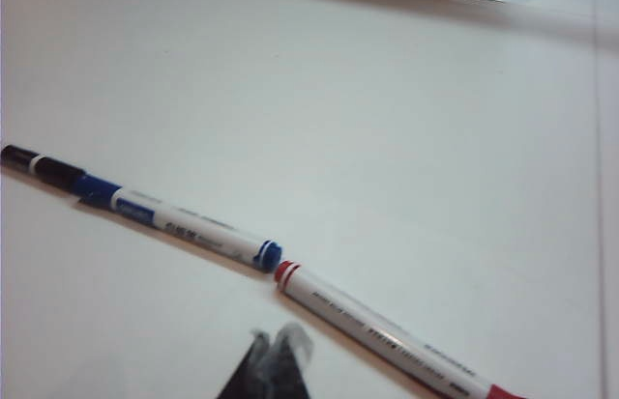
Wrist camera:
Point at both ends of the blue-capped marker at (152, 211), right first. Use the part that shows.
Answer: (279, 261) and (1, 152)
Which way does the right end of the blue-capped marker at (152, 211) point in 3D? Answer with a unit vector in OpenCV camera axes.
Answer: (0.90, 0.30, -0.30)
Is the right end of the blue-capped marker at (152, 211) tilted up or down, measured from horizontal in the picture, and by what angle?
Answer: 21° down
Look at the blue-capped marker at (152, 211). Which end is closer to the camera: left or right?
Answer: right
